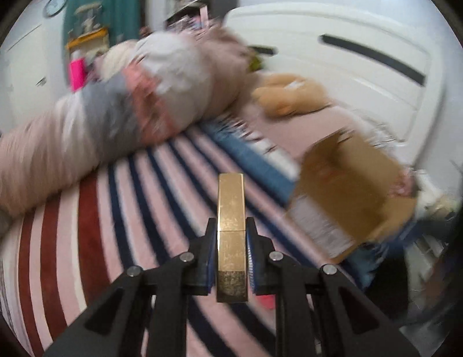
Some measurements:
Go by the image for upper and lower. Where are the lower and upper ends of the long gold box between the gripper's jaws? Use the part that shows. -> (232, 303) and (230, 172)
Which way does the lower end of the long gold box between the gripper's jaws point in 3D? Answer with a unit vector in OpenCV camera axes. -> [0.02, 0.83, -0.56]
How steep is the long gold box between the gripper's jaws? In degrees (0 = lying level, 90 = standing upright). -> 13°
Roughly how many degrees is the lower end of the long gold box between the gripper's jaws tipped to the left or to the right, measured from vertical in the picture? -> 1° right
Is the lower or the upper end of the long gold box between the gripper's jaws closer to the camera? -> lower
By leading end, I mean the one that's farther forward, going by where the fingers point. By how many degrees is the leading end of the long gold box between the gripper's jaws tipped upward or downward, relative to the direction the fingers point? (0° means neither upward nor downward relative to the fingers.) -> 40° up
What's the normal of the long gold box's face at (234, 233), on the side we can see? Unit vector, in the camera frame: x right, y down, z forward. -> [-0.06, -0.56, -0.83]
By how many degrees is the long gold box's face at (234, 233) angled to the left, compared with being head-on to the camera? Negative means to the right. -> 3
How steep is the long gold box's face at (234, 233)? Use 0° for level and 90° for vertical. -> 14°
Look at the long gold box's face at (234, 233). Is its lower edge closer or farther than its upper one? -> closer
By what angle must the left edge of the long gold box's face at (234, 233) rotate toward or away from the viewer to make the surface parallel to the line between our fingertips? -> turn it 5° toward the viewer
